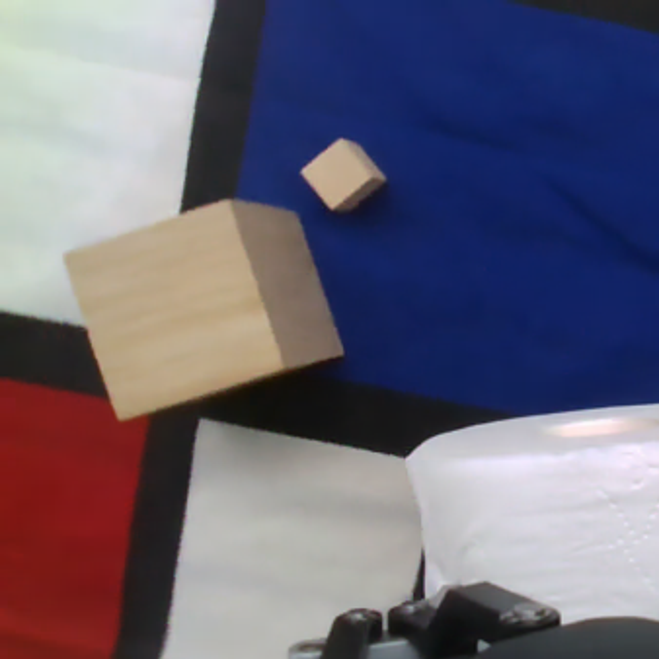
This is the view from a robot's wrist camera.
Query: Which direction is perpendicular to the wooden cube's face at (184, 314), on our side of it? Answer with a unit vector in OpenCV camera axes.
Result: (-0.34, 0.05, -0.94)
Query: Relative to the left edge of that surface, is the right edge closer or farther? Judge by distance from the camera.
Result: Closer
